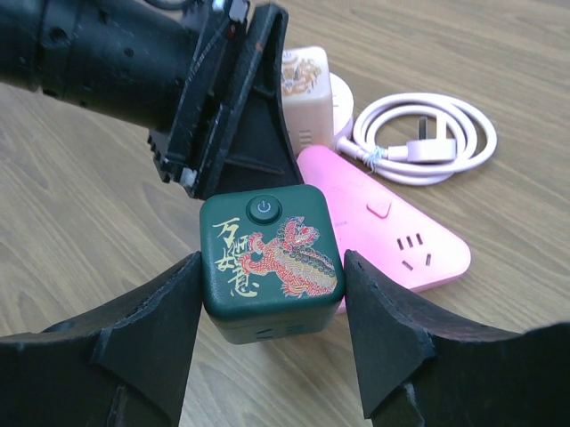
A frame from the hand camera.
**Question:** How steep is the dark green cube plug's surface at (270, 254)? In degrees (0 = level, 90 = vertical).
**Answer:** 11 degrees

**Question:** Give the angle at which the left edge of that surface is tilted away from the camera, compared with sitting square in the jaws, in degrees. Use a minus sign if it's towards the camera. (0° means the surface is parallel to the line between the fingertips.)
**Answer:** -2

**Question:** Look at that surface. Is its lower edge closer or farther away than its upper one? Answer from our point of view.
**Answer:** closer

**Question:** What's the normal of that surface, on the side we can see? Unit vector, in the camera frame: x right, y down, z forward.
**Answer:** [0.02, -0.46, -0.89]

